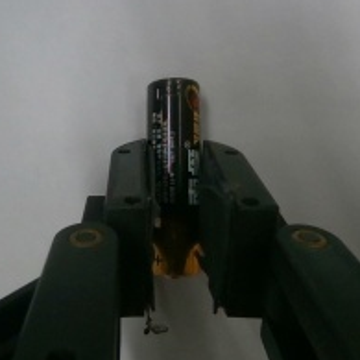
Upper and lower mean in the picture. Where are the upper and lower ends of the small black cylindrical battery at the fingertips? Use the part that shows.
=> [174, 78] and [176, 275]
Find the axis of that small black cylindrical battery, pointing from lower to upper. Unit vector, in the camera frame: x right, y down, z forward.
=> (-0.01, -1.00, -0.04)
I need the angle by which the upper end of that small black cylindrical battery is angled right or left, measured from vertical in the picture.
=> 1° left.
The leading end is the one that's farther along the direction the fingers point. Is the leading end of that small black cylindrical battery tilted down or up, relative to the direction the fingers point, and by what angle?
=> 71° up.
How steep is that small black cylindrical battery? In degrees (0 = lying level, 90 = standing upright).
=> 5°.
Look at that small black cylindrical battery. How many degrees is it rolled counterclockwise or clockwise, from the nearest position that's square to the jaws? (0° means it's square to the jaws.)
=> 1° counterclockwise.
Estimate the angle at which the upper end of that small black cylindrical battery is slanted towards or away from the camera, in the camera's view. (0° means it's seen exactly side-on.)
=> 2° towards the camera.
